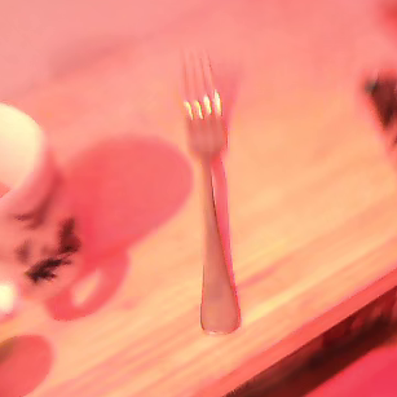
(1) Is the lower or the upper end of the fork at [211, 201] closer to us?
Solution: Lower
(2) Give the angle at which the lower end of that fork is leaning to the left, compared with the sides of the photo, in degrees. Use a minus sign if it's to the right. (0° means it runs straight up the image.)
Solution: -4
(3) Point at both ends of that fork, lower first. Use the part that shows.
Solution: [221, 333] and [200, 56]
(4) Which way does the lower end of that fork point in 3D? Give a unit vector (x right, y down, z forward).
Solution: x=0.03, y=0.74, z=-0.67
